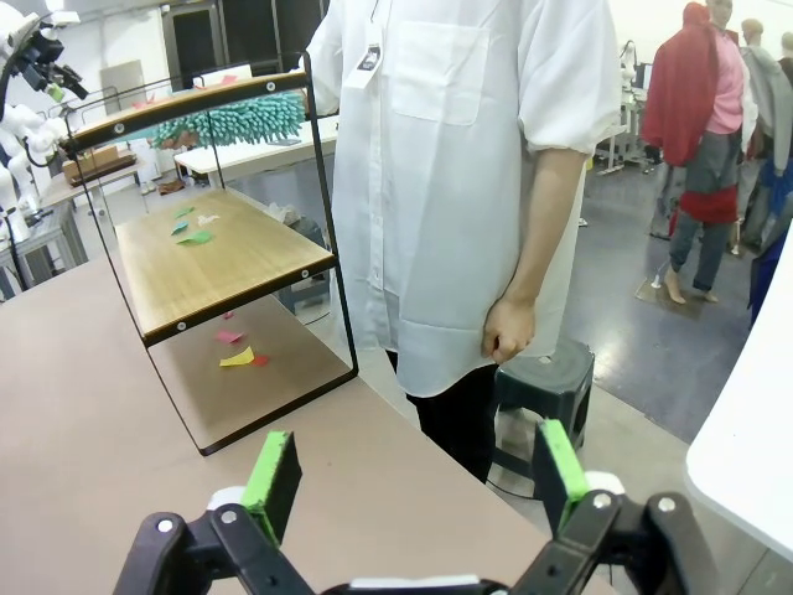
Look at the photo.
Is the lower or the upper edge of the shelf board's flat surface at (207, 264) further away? the upper edge
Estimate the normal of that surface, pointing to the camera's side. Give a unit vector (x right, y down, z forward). x=-0.07, y=-0.85, z=-0.52
